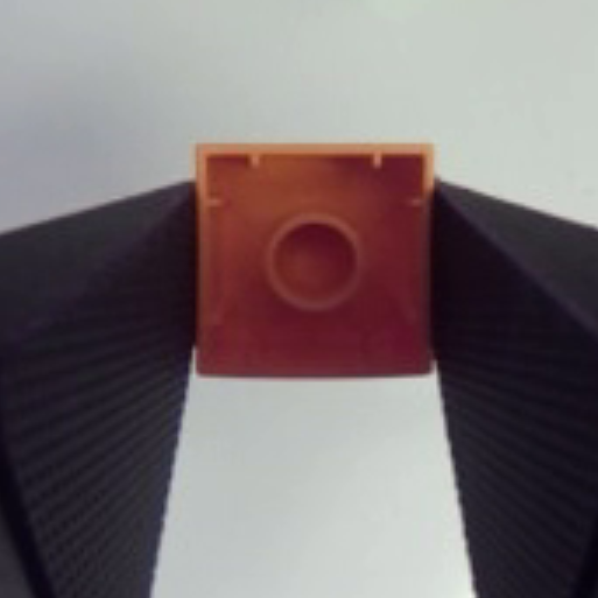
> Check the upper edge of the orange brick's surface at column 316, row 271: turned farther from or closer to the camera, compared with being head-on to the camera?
Closer to the camera
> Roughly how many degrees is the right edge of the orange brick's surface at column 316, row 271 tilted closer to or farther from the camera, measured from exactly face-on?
Closer to the camera by 4°
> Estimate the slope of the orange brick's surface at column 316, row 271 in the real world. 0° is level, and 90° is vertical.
25°
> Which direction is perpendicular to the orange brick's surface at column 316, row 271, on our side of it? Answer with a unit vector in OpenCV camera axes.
(-0.08, 0.36, -0.93)
